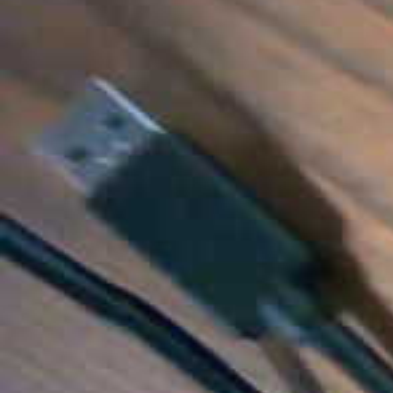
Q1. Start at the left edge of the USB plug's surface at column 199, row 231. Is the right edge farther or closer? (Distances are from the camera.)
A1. Closer.

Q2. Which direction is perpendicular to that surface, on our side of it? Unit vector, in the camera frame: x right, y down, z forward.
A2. x=-0.59, y=-0.18, z=-0.79

